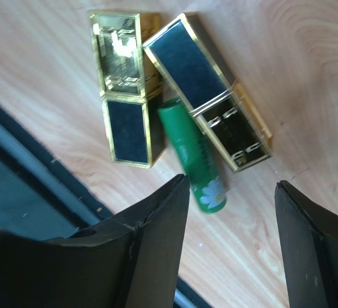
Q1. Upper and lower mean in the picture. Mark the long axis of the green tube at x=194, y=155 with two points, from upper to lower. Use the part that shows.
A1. x=169, y=100 and x=219, y=210

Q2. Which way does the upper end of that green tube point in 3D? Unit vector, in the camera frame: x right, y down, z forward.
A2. [-0.41, -0.85, -0.33]

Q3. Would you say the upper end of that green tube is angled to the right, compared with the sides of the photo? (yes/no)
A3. no

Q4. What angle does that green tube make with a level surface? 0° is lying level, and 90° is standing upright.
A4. 0°

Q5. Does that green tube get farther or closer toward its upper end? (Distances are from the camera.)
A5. closer

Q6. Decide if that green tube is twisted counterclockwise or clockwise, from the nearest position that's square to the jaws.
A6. CCW

